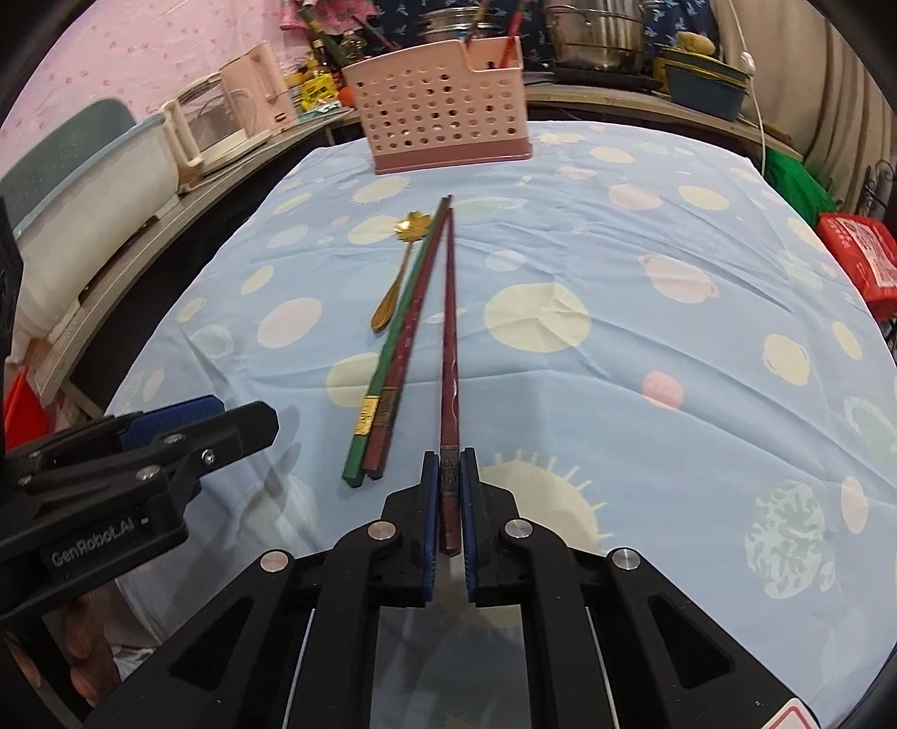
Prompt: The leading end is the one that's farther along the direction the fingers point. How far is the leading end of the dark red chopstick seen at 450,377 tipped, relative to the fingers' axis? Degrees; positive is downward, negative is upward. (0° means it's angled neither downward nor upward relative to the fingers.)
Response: -36

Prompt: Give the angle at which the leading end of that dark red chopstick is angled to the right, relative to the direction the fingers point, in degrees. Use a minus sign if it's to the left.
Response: 0

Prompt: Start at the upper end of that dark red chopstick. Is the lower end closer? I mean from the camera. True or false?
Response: true

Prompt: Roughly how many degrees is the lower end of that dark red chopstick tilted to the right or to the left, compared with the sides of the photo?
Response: 0 degrees

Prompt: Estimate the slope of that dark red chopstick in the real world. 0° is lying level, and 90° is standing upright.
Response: 2 degrees

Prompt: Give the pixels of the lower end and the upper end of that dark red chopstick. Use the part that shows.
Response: 450,557 and 450,197

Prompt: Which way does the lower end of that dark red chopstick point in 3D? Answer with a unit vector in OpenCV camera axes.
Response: (0.00, 0.76, -0.65)

